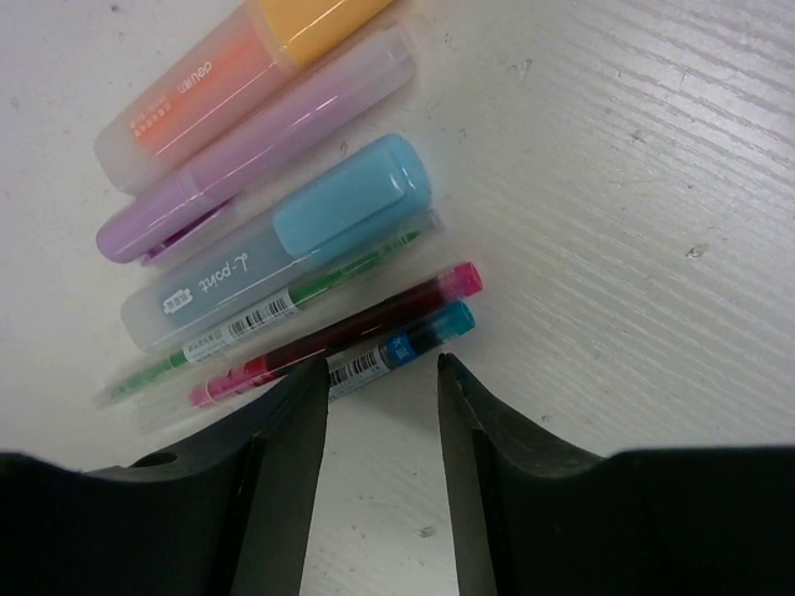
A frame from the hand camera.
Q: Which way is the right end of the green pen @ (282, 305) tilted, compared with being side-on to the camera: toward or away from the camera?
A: Toward.
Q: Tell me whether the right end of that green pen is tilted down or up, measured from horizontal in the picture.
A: Up.
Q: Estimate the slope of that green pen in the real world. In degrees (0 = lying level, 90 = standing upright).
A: 0 deg.
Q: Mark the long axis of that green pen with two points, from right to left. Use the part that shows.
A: (441, 221) and (99, 404)
